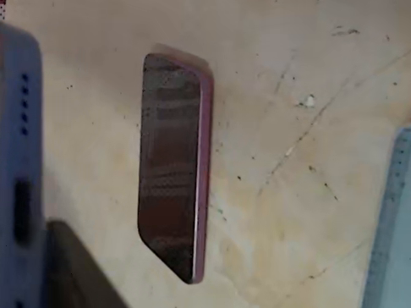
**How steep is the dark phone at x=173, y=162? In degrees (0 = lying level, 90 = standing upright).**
1 degree

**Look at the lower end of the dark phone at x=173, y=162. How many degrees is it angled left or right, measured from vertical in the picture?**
2 degrees left

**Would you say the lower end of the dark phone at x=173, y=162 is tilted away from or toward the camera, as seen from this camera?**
away

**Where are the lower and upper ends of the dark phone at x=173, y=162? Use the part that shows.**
x=169, y=278 and x=177, y=56

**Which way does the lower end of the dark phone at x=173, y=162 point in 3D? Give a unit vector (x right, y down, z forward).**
[-0.11, 0.95, 0.29]

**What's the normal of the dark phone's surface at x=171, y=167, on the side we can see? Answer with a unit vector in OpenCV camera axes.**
[-0.80, 0.09, -0.60]

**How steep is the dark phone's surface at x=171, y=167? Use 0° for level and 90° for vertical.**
1 degree

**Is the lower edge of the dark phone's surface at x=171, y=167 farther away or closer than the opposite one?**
farther away

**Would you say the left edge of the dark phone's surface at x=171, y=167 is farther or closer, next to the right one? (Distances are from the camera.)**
farther

